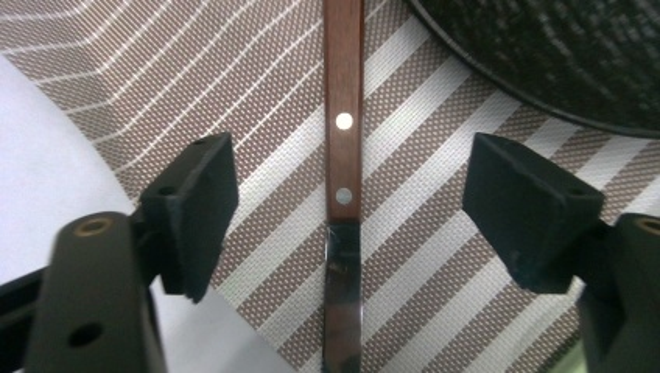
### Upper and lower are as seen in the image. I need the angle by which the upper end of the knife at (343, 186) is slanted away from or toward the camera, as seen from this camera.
0°

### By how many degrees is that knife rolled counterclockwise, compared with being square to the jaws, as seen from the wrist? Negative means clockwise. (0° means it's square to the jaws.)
0

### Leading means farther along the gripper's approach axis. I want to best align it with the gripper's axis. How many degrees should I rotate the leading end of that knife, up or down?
Turn it 73° down

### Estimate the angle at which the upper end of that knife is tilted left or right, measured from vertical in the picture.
0°

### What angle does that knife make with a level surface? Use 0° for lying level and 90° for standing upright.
2°

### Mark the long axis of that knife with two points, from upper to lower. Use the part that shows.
(343, 0) and (342, 372)

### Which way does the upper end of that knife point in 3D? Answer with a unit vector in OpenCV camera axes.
(0.00, -1.00, 0.00)

